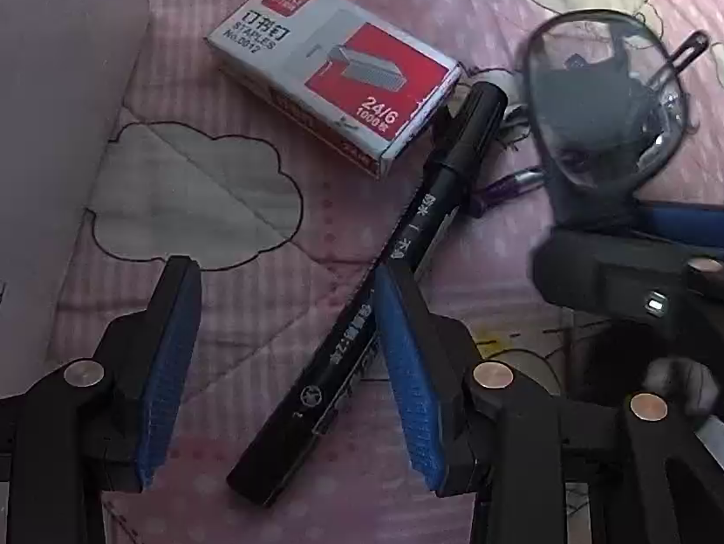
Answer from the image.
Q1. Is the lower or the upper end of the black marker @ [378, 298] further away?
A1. the upper end

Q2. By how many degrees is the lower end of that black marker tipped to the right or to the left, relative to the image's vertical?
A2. to the left by 32°

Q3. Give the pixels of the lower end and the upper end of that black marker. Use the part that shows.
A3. [243, 496] and [495, 86]

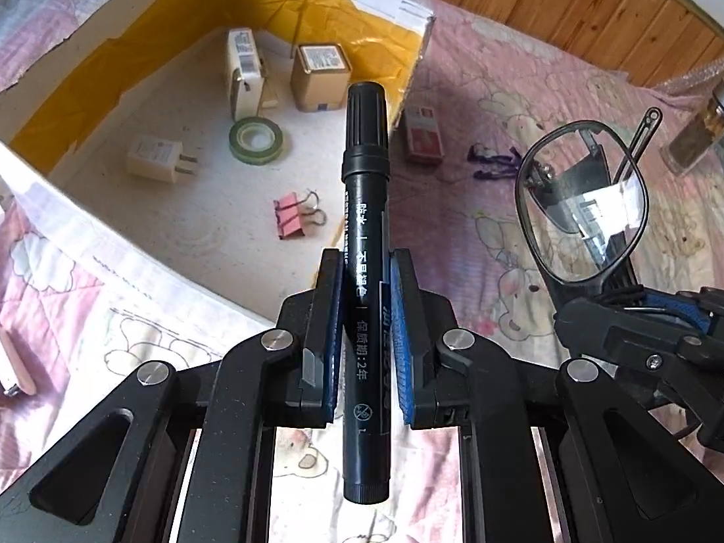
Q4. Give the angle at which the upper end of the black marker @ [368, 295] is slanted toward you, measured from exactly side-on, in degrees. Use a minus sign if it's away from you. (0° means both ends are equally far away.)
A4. -5

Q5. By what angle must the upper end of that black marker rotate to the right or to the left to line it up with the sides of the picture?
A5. 0°

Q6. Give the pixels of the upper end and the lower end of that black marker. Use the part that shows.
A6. [368, 81] and [366, 504]

